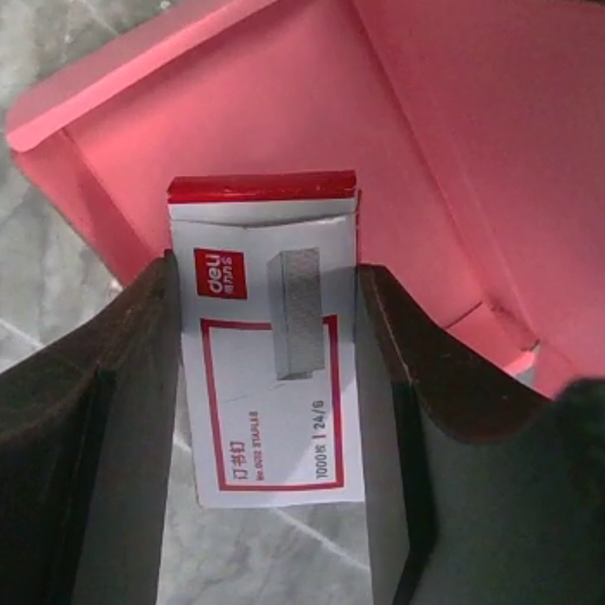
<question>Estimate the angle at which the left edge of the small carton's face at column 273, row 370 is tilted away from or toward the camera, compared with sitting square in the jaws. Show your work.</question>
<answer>Normal (right, down, forward): [0.01, 0.48, -0.88]
Line between the fingertips: [1.00, 0.00, -0.01]
Result: Toward the camera by 1°.</answer>
